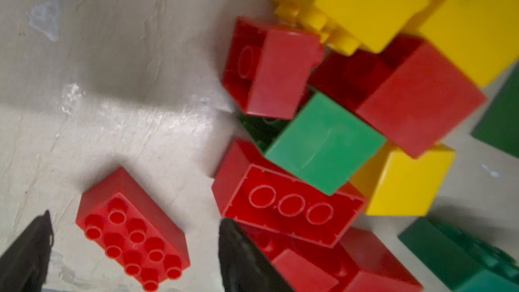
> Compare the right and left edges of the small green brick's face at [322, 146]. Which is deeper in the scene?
Right.
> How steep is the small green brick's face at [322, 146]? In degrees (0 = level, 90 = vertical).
1°.
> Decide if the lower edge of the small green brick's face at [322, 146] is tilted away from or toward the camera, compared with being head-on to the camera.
Away.
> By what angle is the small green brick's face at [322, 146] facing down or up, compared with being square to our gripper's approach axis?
Up by 7°.
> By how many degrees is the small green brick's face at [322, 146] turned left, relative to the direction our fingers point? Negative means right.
2
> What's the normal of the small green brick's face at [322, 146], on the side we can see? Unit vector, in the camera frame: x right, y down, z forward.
[0.37, 0.52, -0.77]
